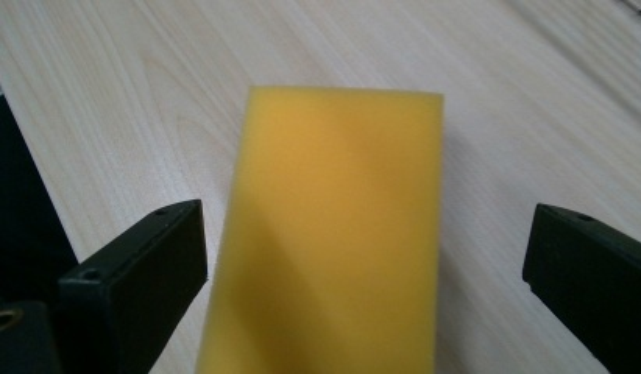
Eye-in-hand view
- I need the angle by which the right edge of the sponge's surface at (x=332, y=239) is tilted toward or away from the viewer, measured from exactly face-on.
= Toward by 5°.
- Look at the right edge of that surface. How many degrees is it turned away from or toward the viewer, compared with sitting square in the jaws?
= Toward by 5°.
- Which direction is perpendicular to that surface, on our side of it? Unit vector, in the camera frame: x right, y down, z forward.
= [-0.11, -0.28, -0.95]
